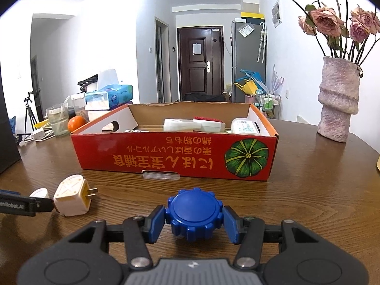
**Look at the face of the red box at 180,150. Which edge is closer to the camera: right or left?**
Right.

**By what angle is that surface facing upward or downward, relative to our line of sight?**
30° down.

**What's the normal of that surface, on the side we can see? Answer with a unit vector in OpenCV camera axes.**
[-0.15, 0.45, -0.88]

